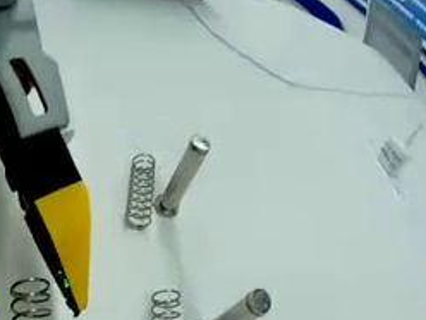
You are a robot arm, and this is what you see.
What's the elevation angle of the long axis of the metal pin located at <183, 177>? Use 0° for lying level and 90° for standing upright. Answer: 89 deg
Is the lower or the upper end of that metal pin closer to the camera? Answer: The upper end
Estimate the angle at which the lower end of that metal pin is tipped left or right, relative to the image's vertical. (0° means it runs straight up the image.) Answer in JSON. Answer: {"direction": "left", "degrees": 29}
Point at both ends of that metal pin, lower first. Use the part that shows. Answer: <161, 216> and <203, 137>
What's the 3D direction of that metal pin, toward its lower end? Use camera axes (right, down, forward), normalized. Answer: (-0.41, 0.67, 0.61)
